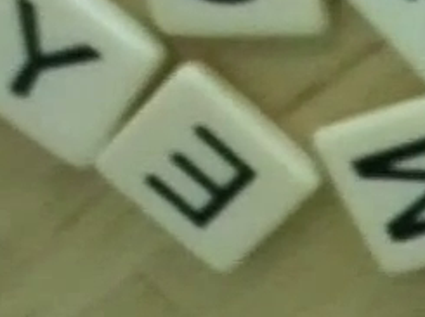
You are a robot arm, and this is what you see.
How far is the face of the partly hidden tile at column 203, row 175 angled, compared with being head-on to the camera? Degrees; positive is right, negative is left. -28
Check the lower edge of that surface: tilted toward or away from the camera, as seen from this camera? Away from the camera
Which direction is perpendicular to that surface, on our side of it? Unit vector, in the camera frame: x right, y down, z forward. (-0.45, 0.30, -0.84)
